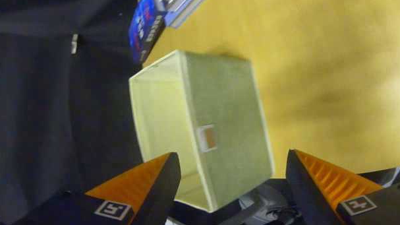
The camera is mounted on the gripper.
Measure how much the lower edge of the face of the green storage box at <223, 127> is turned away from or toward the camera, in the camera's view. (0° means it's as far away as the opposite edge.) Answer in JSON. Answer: {"direction": "toward", "degrees": 2}
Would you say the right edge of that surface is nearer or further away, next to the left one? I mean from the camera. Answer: further away
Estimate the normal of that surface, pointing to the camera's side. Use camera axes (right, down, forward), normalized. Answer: x=0.67, y=-0.07, z=-0.74
